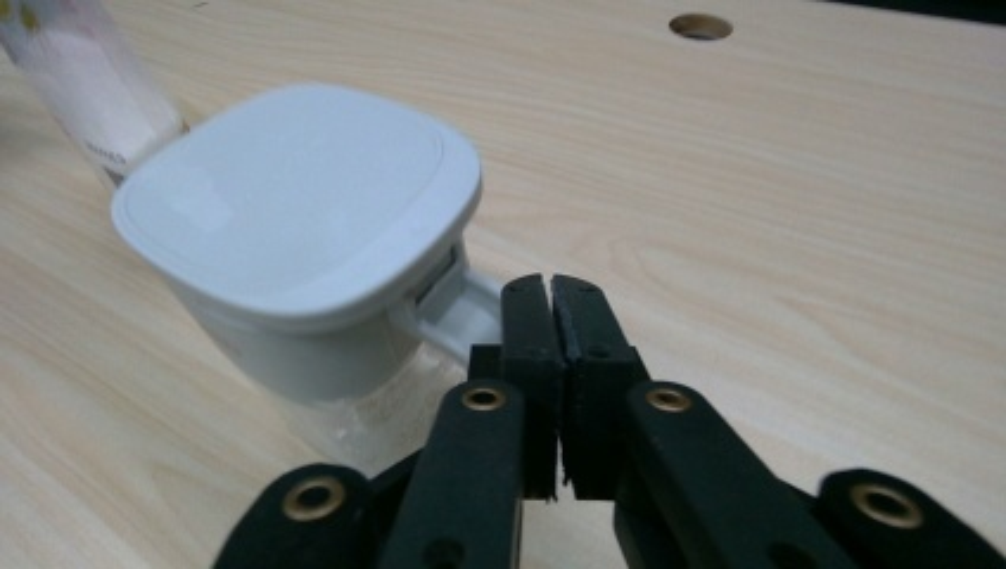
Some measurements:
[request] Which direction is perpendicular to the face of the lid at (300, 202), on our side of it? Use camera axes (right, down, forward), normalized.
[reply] [-0.01, -0.63, -0.78]
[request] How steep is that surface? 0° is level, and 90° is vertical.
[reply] 2 degrees
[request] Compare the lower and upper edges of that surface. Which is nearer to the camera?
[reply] Lower
